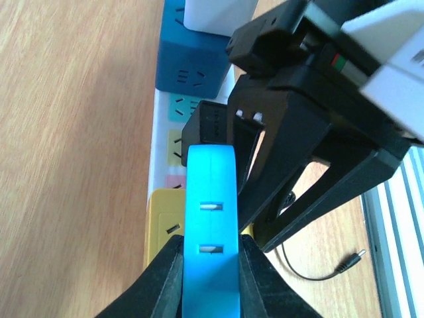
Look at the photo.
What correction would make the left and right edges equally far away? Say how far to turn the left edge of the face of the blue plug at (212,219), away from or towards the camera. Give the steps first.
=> Normal (right, down, forward): x=0.03, y=-0.34, z=-0.94
Result: Turn it away from the camera by 2°.
